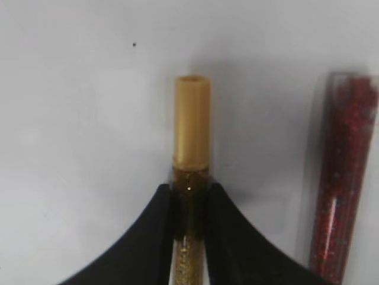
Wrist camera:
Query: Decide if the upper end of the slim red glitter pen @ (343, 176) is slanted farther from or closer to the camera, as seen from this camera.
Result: closer
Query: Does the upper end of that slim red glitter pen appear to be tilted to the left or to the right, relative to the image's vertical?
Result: right
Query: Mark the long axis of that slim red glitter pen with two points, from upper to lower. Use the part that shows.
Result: (360, 76) and (325, 280)
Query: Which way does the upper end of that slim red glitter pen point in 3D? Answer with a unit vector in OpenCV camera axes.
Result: x=-0.03, y=-0.92, z=-0.39
